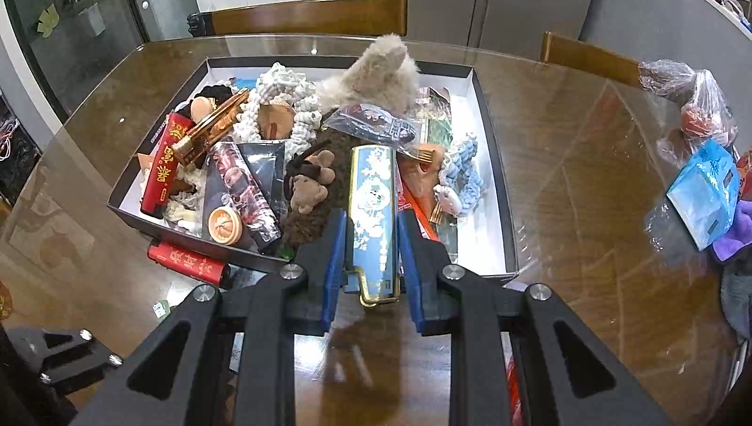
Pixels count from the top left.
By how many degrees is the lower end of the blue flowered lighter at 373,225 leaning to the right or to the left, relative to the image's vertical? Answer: 0 deg.
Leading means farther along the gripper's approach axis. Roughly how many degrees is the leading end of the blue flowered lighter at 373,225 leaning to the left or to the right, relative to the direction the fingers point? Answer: 0 deg.
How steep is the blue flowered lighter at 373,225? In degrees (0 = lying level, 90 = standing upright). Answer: 4 deg.
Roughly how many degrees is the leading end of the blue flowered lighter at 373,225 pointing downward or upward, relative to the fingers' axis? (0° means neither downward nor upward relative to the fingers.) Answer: Up by 37 deg.
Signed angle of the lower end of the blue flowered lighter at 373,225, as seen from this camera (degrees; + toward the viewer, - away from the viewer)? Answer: 23
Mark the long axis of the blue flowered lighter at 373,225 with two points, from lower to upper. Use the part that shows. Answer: 373,306 and 373,145
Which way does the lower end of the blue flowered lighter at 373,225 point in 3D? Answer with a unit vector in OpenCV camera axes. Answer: [0.01, 0.92, -0.40]
